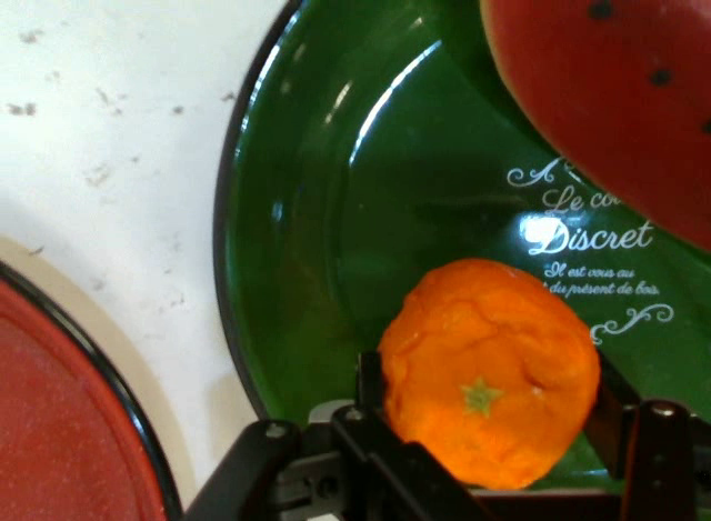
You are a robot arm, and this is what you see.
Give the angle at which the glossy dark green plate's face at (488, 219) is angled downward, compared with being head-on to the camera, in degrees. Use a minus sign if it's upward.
2
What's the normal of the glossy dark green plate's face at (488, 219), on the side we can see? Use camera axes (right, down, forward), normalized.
x=-0.06, y=0.09, z=-0.99
